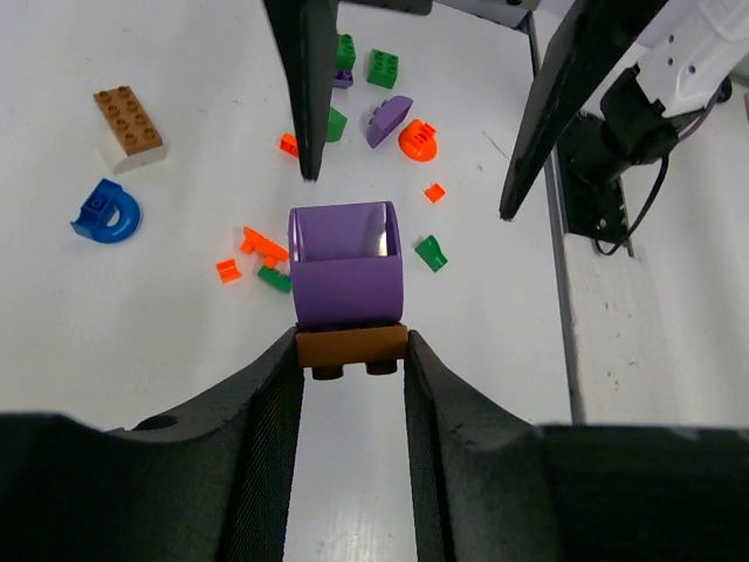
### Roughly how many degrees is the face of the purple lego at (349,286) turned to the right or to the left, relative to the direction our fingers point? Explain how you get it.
Normal (right, down, forward): (0.09, 0.36, -0.93)
Fingers: (0.01, -0.77, 0.64)
Result: to the right by 7°

